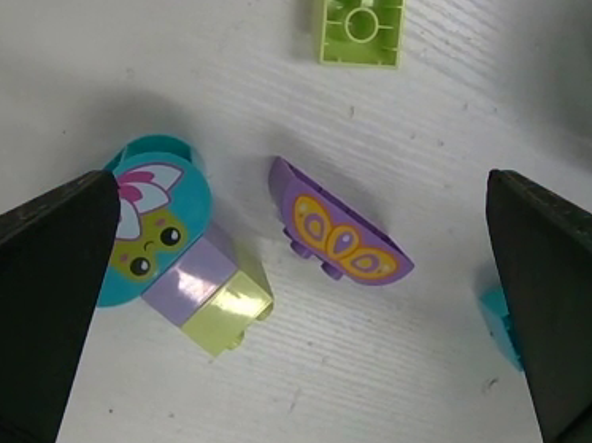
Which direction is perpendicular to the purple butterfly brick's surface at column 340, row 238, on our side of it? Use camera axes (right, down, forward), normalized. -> x=0.18, y=0.32, z=-0.93
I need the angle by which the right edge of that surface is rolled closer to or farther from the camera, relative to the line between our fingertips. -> 13° farther
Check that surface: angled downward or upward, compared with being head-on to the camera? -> down
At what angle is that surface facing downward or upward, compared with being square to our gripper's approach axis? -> 41° up
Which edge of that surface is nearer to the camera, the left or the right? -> left
